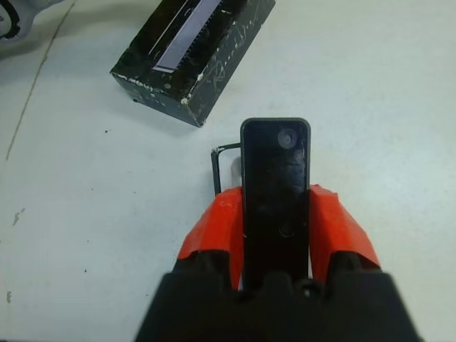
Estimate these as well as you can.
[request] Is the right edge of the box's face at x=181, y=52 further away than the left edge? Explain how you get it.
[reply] Normal (right, down, forward): [-0.22, -0.39, -0.89]
Result: no
